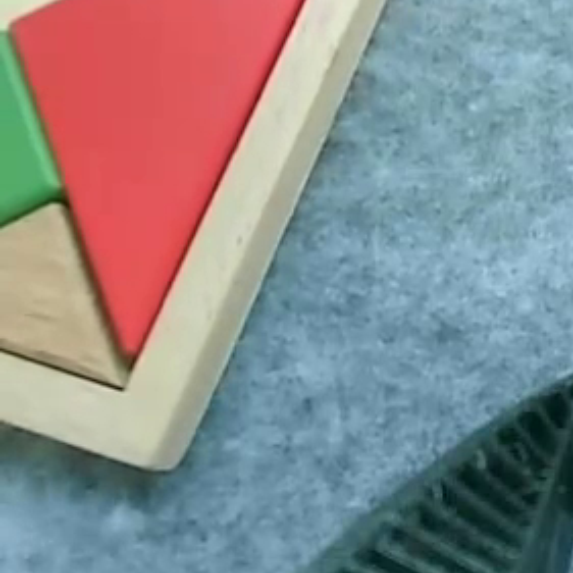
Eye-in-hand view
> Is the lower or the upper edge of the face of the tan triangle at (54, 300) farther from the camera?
Upper
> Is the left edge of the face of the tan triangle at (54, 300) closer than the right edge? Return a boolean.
False
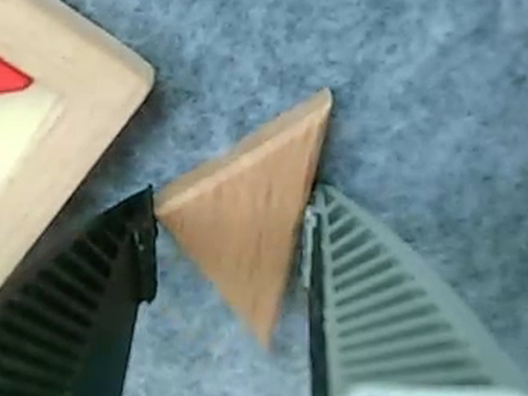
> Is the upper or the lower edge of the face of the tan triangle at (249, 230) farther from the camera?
Lower
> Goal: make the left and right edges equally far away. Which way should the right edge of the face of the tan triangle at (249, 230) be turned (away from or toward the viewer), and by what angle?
Turn it 5° toward the viewer
